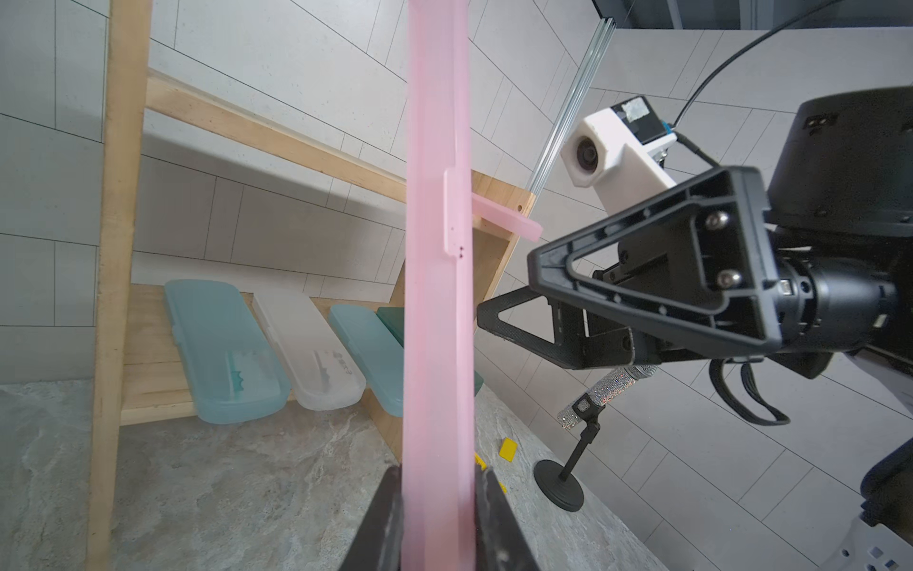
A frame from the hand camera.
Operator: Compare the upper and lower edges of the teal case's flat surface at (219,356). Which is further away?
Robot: upper
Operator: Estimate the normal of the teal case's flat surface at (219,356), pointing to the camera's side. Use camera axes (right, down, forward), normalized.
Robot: (0.36, -0.88, -0.31)
